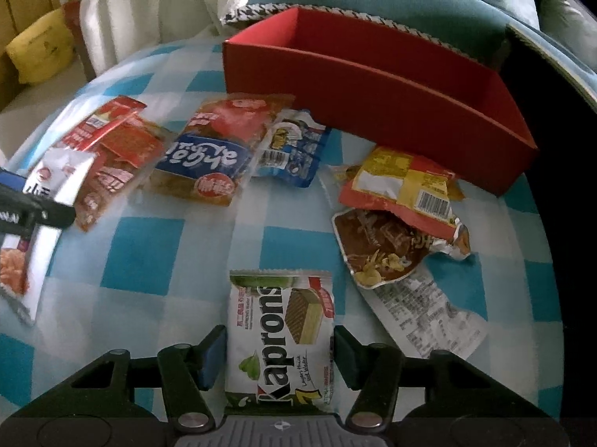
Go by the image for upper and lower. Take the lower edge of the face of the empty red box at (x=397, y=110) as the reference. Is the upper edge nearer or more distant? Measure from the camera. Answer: Nearer
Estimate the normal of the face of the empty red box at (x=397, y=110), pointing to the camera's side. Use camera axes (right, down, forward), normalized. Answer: (-0.33, 0.74, -0.58)
